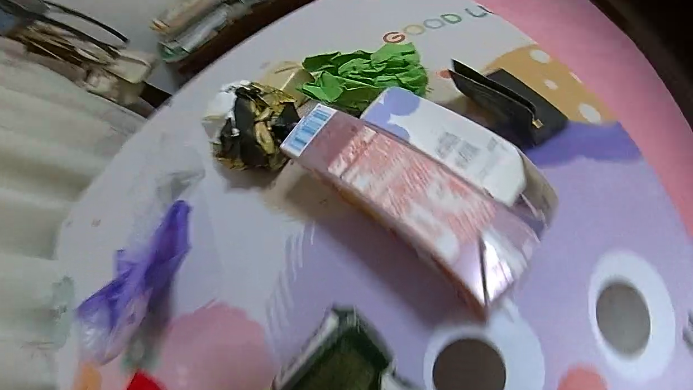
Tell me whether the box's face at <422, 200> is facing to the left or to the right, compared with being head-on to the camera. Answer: Left.
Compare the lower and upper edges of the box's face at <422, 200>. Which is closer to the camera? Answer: Lower.
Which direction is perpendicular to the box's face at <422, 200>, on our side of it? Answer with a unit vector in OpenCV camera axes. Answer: (-0.40, -0.43, -0.81)
